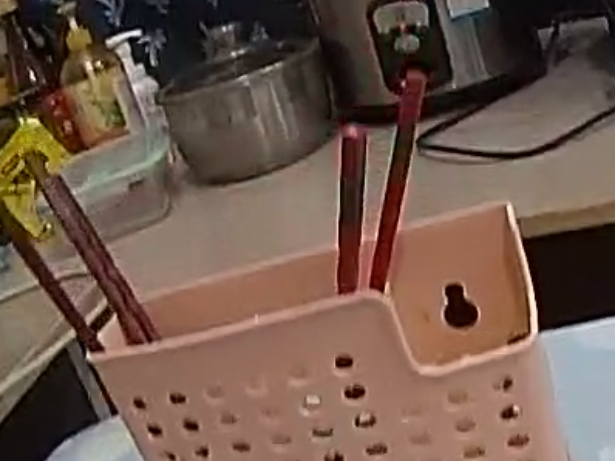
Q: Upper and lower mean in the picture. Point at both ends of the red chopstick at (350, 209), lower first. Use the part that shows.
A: (347, 294) and (354, 124)
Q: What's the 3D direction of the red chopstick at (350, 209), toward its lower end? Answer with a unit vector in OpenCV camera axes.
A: [0.00, 0.75, 0.66]
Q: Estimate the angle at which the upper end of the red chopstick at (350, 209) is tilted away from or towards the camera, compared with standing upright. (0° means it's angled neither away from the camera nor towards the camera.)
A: Towards by 24°.
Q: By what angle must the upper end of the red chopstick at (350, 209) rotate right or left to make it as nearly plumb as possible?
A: Turn it left by 17°.
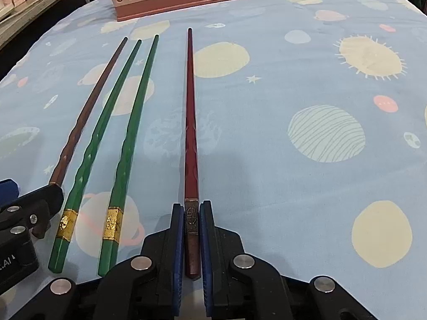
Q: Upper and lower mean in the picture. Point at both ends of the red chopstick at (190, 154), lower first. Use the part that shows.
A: (193, 279) and (189, 28)
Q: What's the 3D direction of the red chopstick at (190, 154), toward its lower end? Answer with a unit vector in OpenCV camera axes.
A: [0.07, 0.78, -0.62]
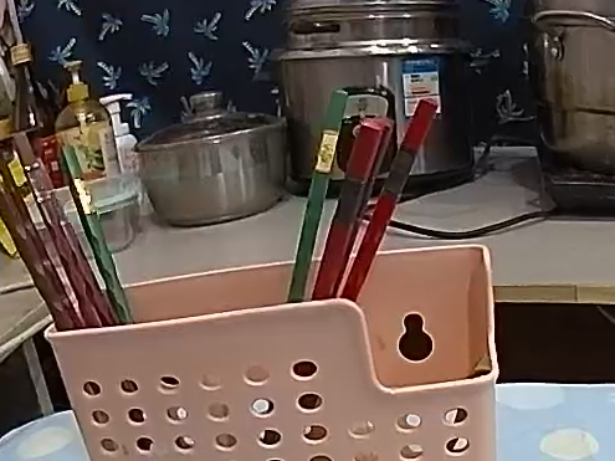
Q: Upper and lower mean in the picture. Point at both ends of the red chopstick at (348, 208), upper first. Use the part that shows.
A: (376, 117) and (322, 301)
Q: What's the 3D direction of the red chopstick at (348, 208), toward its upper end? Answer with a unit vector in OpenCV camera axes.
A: [0.17, -0.75, -0.64]
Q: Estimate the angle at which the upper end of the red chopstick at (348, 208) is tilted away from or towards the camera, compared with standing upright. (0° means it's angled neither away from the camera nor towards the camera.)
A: Towards by 27°.
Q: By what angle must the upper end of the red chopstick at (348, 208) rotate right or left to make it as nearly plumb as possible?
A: Turn it left by 19°.
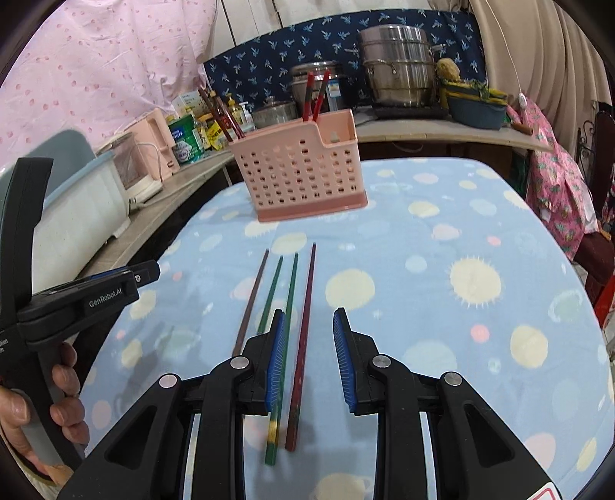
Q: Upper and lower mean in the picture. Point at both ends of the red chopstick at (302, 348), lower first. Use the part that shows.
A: (289, 451) and (314, 243)
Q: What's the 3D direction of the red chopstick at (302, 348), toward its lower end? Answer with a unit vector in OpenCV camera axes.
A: [-0.09, 0.64, -0.76]
